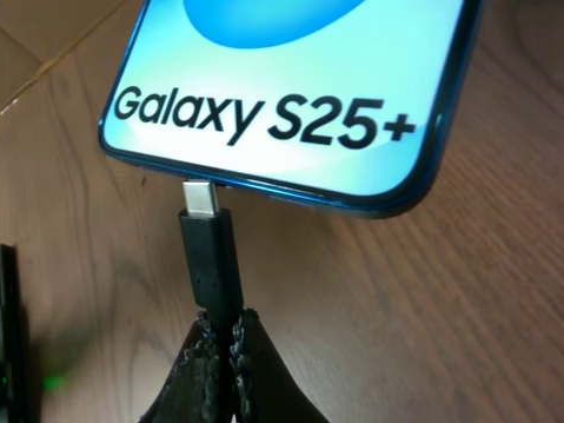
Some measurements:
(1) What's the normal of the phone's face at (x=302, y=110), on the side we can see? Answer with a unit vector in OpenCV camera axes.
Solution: x=-0.30, y=-0.24, z=-0.93
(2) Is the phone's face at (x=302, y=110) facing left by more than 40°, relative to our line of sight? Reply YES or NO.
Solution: NO
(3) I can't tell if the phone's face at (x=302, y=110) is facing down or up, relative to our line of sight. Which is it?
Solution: Up
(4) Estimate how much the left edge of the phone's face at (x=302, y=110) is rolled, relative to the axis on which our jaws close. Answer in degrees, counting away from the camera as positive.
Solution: 26
